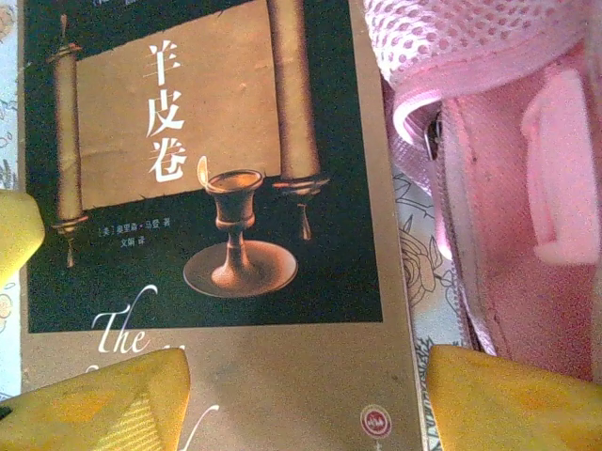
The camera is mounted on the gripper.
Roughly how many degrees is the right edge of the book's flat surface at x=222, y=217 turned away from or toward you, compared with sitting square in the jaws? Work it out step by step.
Normal (right, down, forward): (-0.32, -0.07, -0.94)
Line between the fingertips: (1.00, -0.02, -0.01)
Result: Toward by 18 degrees
